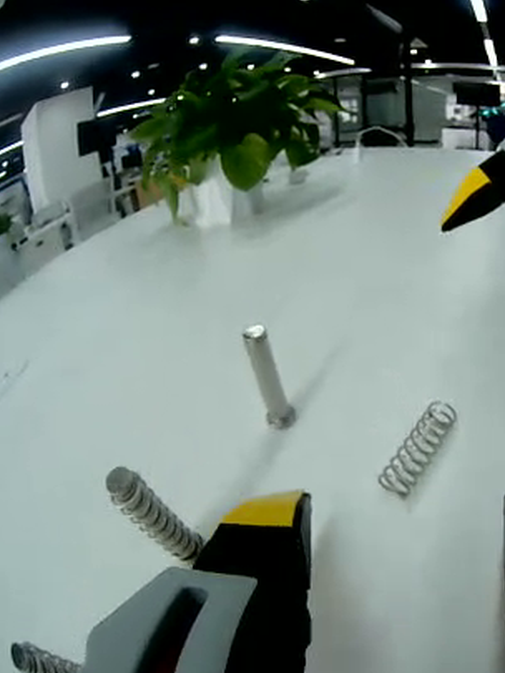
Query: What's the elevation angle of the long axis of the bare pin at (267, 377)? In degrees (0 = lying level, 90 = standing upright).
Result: 89 degrees
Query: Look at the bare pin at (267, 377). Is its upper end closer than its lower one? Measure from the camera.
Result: Yes
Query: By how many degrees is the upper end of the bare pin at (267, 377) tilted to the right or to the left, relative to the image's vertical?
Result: 18 degrees left
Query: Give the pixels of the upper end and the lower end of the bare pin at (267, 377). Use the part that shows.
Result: (251, 326) and (285, 428)
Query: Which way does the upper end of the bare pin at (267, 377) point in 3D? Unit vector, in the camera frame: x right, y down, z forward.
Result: (-0.25, -0.81, -0.52)
